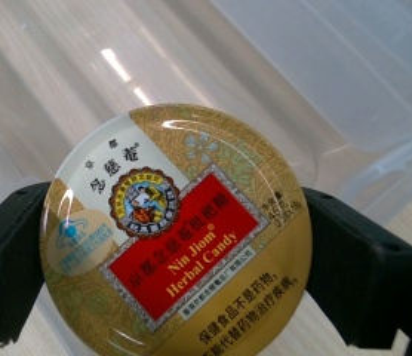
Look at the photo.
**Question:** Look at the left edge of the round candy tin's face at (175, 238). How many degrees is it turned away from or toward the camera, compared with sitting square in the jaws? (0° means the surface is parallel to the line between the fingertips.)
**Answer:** 2 deg away

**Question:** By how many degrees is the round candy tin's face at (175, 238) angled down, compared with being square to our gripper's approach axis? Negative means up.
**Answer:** -24

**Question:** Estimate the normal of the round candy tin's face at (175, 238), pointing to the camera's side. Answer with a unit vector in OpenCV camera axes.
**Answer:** (0.18, -0.11, -0.98)

